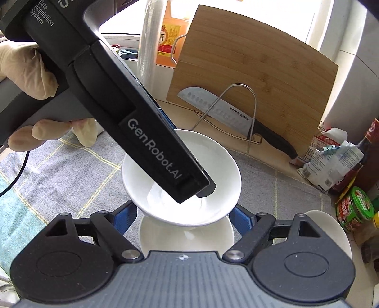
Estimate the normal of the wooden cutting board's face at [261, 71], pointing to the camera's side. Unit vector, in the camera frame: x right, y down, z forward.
[-0.23, 0.34, -0.91]
